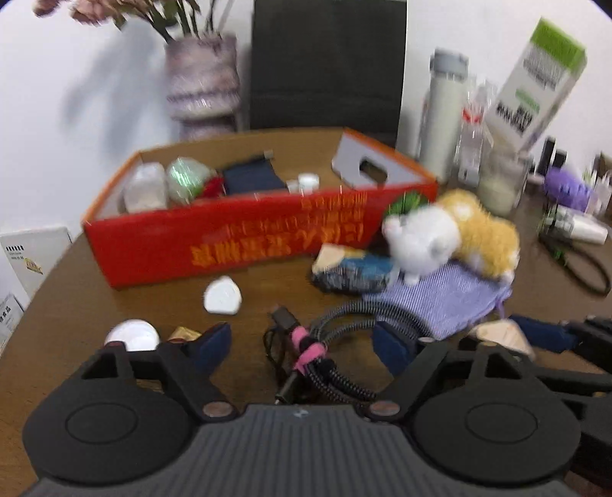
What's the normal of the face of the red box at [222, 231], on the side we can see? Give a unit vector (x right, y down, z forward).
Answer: [0.30, 0.60, -0.74]
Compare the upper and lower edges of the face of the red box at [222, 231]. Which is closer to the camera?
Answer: Upper.
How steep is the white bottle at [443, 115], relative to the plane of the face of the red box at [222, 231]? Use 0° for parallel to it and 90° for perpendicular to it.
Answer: 5 degrees.
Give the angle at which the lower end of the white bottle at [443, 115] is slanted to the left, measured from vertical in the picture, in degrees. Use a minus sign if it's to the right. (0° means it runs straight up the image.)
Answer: 9
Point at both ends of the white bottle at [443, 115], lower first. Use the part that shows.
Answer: [431, 178] and [451, 51]
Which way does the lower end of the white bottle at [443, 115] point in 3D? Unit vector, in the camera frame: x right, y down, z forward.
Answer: [-0.04, 0.83, 0.55]
